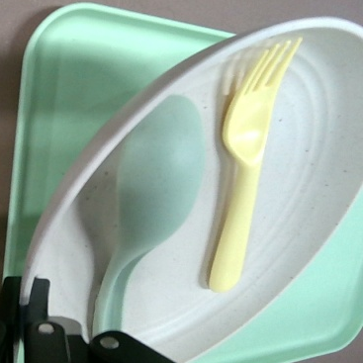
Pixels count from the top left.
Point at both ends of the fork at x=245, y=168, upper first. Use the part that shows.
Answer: x=263, y=37 and x=227, y=294
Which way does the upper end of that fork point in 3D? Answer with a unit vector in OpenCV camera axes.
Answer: x=0.04, y=-0.84, z=-0.54
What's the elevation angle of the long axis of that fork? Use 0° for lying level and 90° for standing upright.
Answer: 12 degrees.
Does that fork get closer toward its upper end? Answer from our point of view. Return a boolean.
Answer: True
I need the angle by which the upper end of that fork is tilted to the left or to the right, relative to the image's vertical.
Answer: 8 degrees right.
